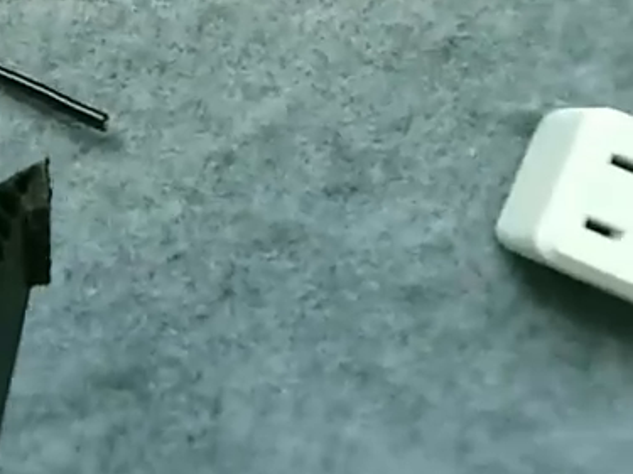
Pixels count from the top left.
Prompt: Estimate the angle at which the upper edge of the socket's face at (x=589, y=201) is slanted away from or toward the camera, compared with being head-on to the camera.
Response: 2 deg toward

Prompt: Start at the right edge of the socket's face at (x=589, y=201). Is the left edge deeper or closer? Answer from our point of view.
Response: closer

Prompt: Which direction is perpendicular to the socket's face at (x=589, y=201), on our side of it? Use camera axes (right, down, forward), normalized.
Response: (0.10, 0.09, -0.99)

